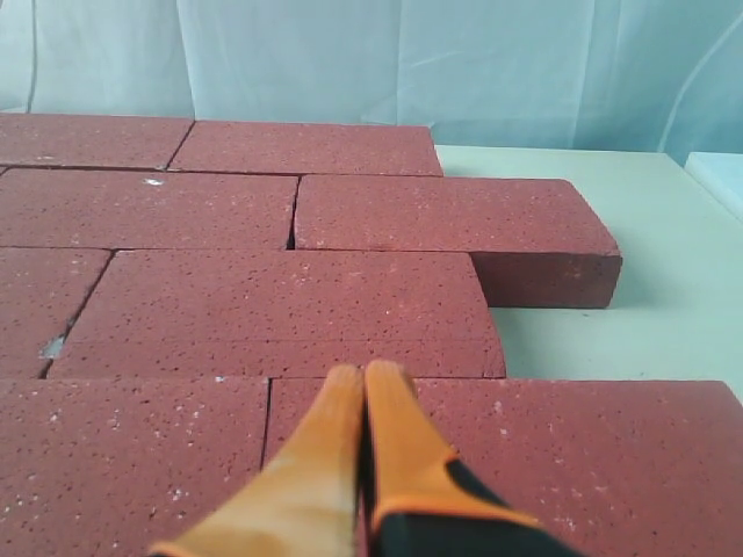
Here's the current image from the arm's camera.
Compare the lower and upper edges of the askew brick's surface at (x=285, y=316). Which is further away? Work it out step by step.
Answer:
Normal (right, down, forward): x=0.04, y=-0.80, z=-0.59
Result: upper
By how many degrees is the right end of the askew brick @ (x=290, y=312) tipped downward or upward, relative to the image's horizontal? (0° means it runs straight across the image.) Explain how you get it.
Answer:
Ends: right (x=501, y=307); left (x=52, y=318)
Result: up by 1°
